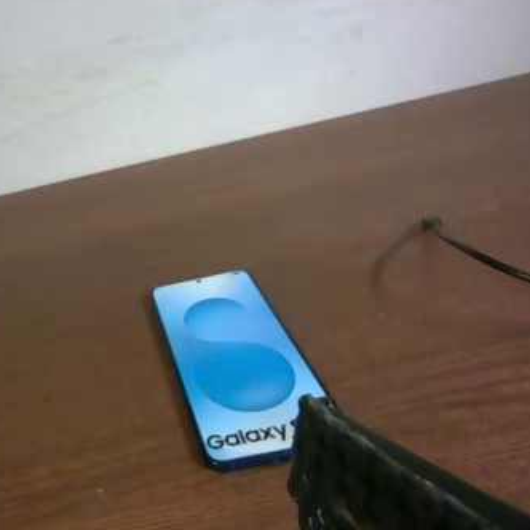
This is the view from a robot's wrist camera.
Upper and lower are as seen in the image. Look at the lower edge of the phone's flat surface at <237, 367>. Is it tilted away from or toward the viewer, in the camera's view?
toward
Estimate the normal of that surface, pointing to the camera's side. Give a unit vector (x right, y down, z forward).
[-0.01, -0.82, -0.57]
